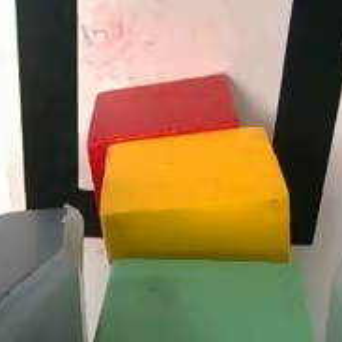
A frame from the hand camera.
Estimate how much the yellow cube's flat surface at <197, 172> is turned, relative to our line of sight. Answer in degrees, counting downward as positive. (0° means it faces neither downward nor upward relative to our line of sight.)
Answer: -64
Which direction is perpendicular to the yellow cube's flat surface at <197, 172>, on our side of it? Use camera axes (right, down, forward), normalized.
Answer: x=-0.08, y=-0.90, z=-0.44
